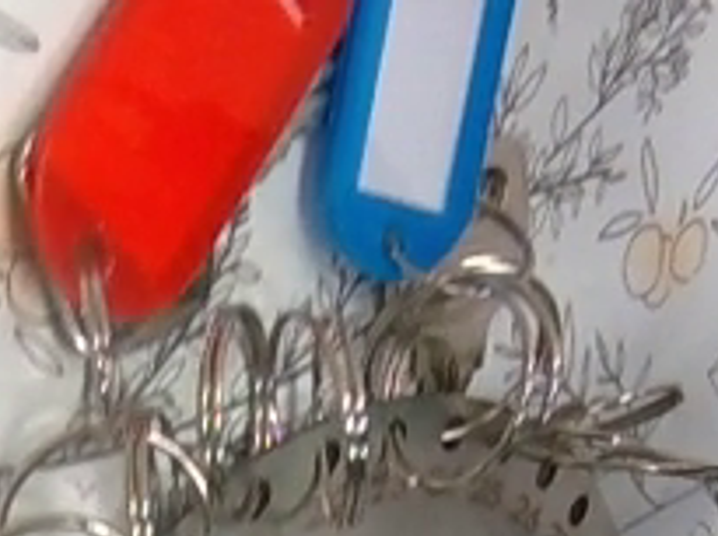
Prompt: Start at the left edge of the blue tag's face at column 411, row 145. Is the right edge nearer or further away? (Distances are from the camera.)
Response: Further away

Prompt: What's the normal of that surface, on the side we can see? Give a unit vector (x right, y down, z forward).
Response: [0.75, 0.00, -0.66]

